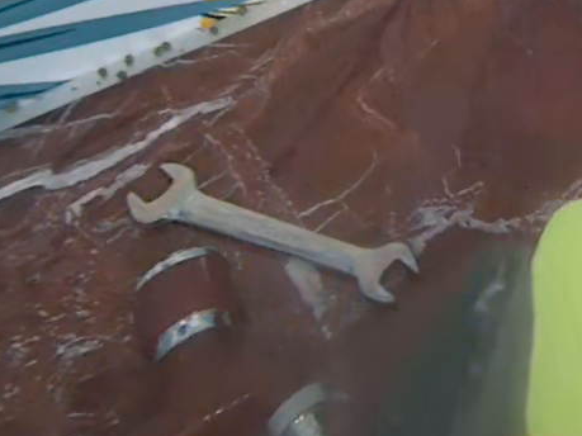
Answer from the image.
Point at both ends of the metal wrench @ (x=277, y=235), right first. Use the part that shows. (x=413, y=282) and (x=133, y=185)
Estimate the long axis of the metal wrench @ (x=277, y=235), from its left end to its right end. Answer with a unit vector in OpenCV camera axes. x=0.84, y=0.33, z=-0.43
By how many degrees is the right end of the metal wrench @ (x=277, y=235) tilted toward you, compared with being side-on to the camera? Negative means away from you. 26
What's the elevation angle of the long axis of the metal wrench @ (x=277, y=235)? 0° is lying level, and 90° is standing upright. 1 deg
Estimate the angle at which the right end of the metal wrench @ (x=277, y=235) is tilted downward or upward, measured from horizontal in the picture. 19 deg down
